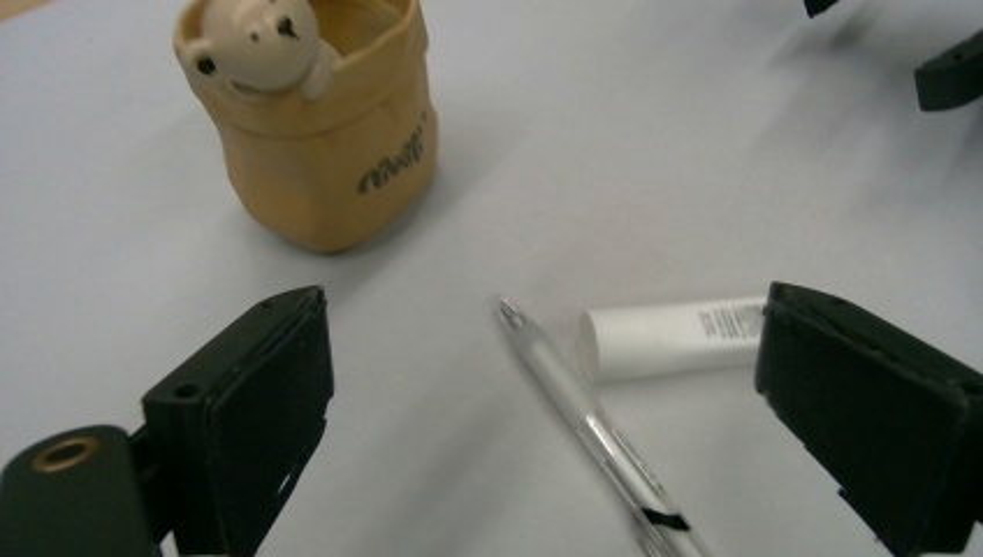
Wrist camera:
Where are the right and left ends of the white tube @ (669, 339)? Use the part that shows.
(770, 330) and (579, 347)
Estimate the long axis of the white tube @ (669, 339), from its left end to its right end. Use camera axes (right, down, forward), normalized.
[0.99, -0.07, 0.11]
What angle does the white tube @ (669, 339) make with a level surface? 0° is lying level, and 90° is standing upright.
2°
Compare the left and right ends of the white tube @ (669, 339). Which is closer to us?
Left
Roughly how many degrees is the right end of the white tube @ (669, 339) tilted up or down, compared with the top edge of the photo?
5° up
